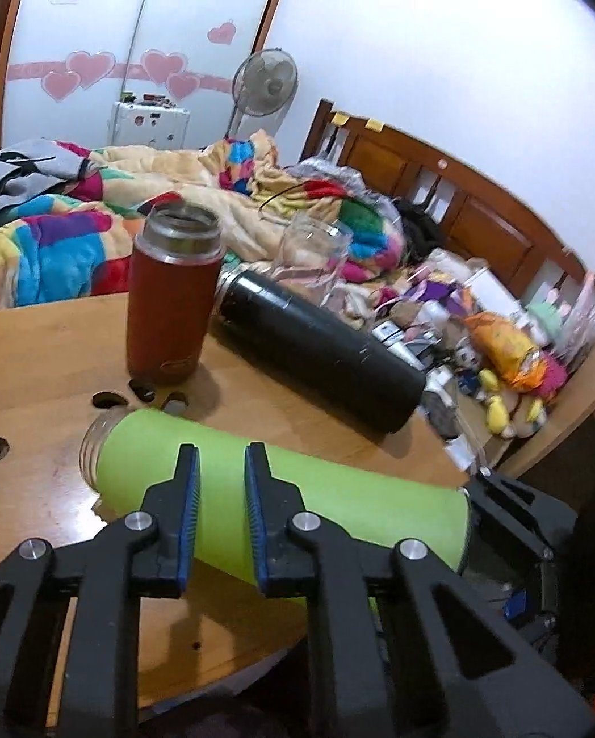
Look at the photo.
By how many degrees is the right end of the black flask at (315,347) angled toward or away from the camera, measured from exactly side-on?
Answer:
toward by 6 degrees
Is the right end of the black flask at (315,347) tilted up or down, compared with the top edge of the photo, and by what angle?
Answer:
down by 31 degrees
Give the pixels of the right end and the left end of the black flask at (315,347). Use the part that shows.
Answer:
(415,410) and (212,288)
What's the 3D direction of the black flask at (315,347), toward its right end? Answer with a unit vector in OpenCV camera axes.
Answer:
x=0.85, y=0.52, z=-0.10
